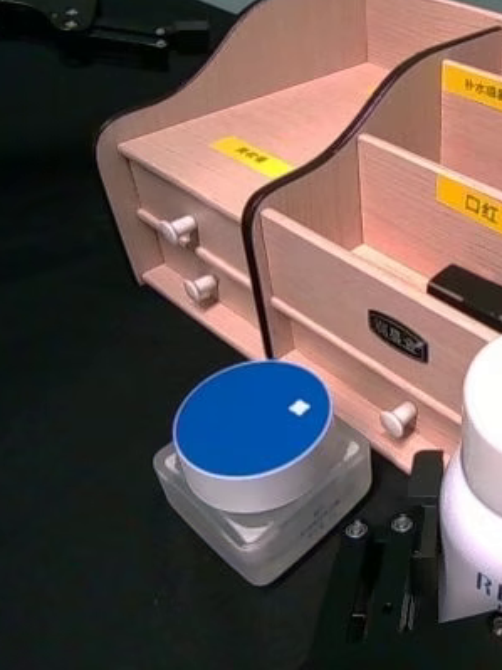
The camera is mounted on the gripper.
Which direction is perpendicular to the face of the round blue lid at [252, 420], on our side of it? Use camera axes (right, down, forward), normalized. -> [-0.17, -0.74, -0.65]
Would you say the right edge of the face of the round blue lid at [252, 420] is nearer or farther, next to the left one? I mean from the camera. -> Nearer
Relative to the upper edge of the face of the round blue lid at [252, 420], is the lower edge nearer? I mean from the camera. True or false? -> True
